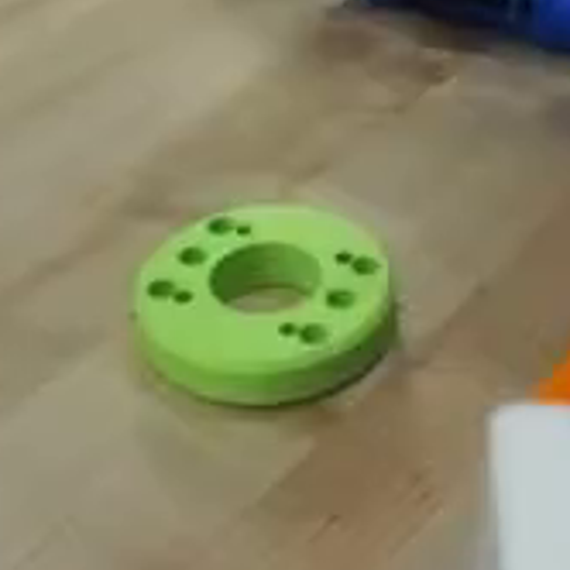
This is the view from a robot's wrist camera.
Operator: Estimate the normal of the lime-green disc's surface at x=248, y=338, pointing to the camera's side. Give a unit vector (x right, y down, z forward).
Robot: [-0.08, -0.77, -0.64]
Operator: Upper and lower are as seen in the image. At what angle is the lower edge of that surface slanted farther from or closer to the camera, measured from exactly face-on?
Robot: 48° closer to the camera
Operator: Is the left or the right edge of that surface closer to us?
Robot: the right edge
